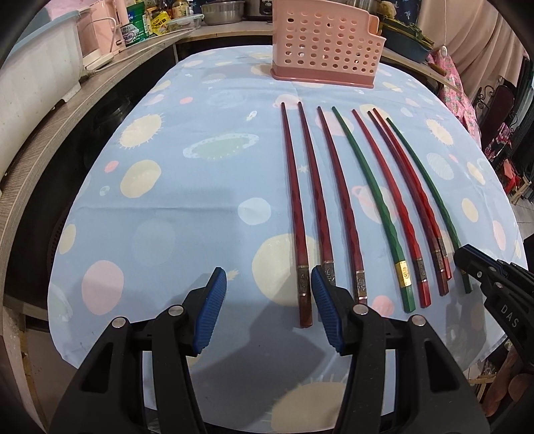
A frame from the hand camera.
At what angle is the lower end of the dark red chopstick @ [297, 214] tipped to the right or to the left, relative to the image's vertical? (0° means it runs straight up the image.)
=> Right by 6°
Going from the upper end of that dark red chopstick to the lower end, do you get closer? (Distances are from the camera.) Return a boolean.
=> True
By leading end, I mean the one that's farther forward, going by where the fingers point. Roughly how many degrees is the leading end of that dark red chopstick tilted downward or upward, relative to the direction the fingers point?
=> Up by 46°
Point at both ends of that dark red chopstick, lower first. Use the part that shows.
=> [306, 327] and [282, 102]
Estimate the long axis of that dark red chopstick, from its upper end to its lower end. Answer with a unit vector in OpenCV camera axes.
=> (0.02, 0.88, -0.48)
